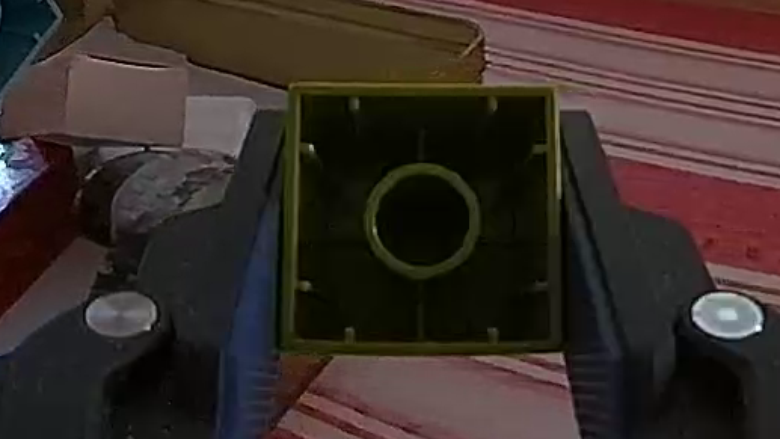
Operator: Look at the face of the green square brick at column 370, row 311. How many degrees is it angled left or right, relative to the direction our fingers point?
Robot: 8° left
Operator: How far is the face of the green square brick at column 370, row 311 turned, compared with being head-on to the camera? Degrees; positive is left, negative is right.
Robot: 9
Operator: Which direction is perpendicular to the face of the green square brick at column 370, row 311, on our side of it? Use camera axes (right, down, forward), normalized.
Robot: x=-0.13, y=-0.01, z=-0.99
